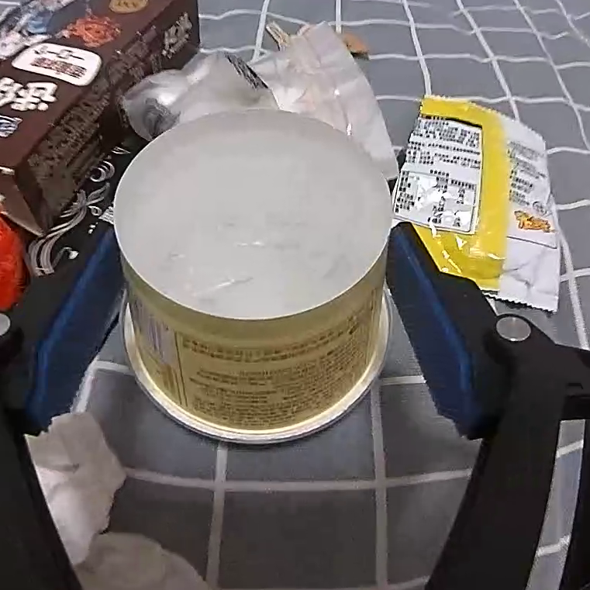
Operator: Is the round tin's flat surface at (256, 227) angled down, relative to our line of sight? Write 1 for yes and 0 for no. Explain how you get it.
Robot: Normal (right, down, forward): x=0.06, y=-0.41, z=-0.91
Result: 0
